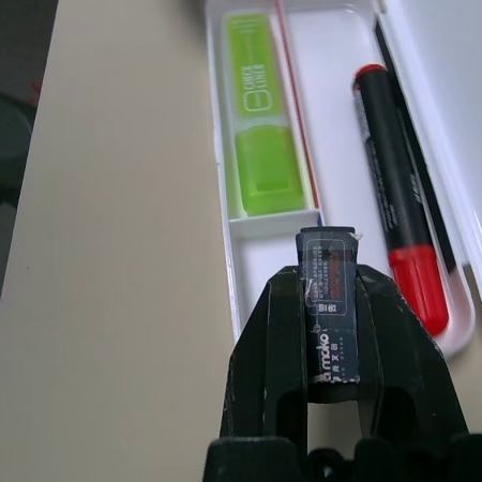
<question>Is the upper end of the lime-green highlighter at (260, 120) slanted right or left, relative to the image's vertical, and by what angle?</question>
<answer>left by 8 degrees</answer>
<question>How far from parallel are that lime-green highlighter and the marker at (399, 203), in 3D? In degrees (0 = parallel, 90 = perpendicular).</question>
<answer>1 degree</answer>
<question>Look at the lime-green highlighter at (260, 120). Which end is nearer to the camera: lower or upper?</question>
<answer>lower</answer>
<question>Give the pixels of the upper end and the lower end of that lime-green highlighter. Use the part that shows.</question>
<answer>(245, 14) and (273, 213)</answer>
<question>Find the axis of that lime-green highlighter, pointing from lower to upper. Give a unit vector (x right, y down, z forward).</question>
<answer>(-0.10, -0.91, 0.40)</answer>
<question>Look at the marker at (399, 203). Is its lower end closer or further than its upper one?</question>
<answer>closer</answer>
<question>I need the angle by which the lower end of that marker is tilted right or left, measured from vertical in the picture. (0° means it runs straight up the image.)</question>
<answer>right by 14 degrees</answer>
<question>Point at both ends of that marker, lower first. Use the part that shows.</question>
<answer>(433, 336) and (363, 67)</answer>
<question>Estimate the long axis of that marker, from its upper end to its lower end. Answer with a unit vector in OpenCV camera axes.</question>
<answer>(0.08, 0.90, -0.42)</answer>
